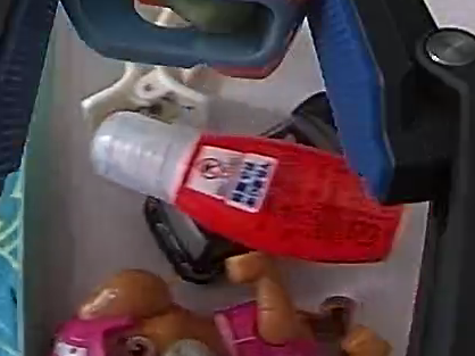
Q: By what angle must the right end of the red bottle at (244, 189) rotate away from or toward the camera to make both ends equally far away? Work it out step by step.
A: Ends: right (396, 235); left (96, 130)
Axis, left to right (right, down, forward): (0.92, 0.36, -0.13)
Result: turn it away from the camera by 7°
